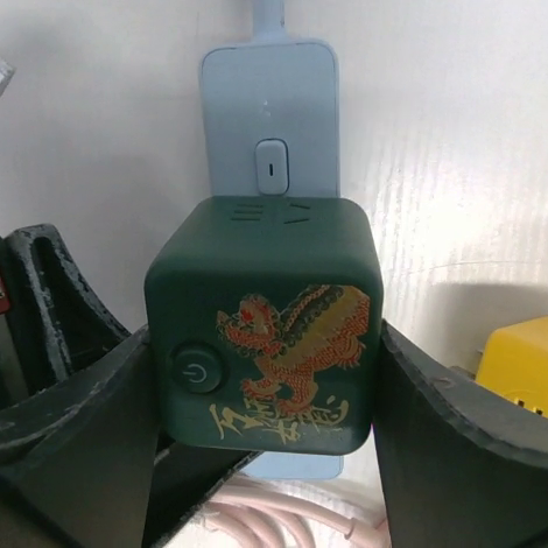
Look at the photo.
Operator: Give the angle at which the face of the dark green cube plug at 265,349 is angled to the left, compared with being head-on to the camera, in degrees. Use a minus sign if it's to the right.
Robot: 6
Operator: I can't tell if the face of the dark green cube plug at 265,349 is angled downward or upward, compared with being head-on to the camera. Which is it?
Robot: down
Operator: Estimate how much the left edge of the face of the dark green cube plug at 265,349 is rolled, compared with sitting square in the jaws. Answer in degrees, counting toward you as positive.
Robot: -4
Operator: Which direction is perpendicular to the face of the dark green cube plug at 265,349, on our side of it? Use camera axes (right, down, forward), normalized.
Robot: [-0.07, 0.34, -0.94]
